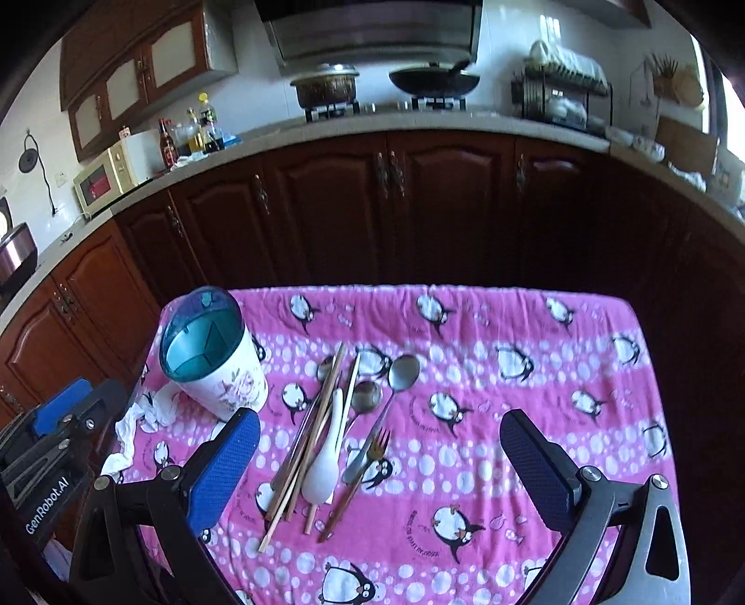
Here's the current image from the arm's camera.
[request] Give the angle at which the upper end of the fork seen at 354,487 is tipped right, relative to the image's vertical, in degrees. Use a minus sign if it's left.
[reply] 32
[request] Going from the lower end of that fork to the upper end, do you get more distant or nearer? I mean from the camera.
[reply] More distant
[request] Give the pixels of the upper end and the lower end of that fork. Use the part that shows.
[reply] 388,430 and 319,541
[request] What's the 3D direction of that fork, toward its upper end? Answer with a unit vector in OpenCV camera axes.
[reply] (0.48, -0.57, 0.67)
